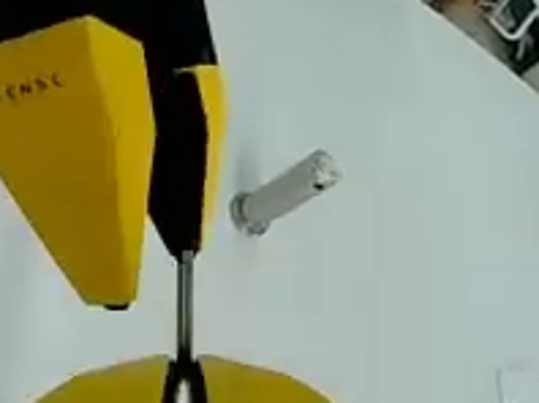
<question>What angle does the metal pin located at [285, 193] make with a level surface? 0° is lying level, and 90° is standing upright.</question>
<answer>89°</answer>
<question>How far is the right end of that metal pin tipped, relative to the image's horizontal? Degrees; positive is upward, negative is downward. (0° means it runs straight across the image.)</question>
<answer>32</answer>
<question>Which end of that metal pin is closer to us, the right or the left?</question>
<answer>The right end</answer>
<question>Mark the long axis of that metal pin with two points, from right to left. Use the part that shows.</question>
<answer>[334, 162] and [235, 223]</answer>
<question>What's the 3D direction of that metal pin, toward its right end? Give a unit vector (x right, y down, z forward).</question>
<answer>(0.64, -0.39, -0.66)</answer>
